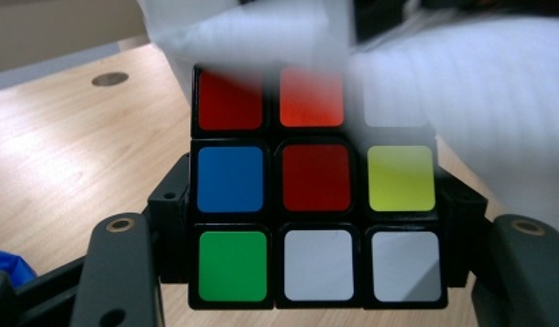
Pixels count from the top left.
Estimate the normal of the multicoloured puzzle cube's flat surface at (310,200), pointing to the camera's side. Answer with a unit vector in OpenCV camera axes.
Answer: (0.00, -0.07, -1.00)
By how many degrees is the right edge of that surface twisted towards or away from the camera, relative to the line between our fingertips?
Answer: towards by 2 degrees
